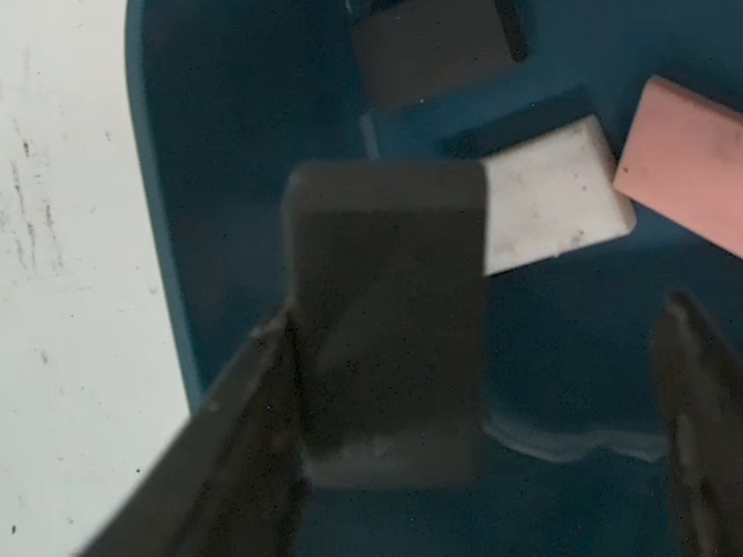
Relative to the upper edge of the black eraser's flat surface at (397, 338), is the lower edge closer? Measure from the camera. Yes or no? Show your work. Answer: Normal (right, down, forward): (-0.17, 0.53, -0.83)
Result: No
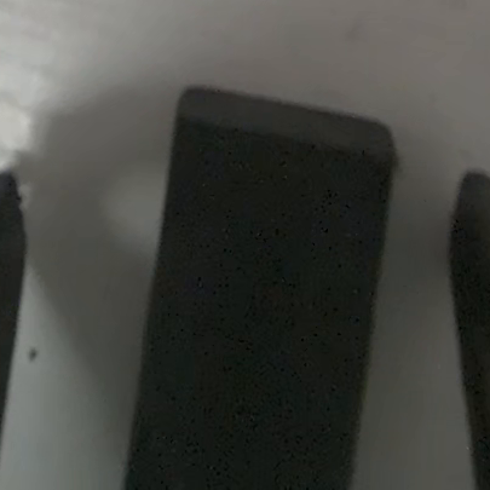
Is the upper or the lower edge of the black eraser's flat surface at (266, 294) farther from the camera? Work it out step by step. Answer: Normal (right, down, forward): (-0.04, 0.46, -0.89)
Result: Lower
